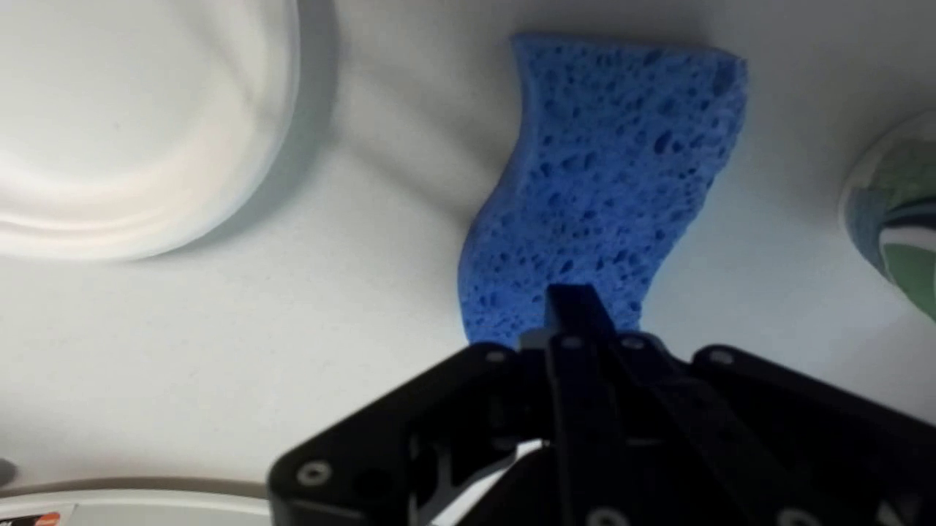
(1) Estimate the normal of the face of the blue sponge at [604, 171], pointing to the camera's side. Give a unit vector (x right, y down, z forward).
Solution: x=0.11, y=0.49, z=-0.87
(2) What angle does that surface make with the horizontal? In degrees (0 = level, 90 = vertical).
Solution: 3°
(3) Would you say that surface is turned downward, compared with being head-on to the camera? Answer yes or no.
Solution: yes
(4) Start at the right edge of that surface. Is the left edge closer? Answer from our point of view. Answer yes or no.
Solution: yes
